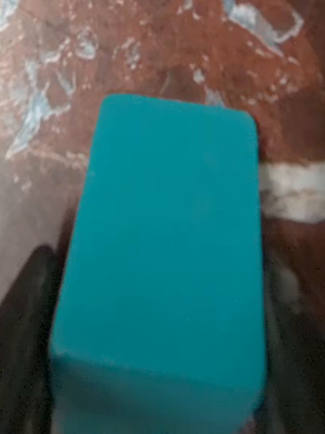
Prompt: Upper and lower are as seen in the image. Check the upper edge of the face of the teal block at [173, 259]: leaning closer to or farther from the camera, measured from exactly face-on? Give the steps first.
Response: Normal (right, down, forward): [0.06, -0.41, -0.91]
Result: farther

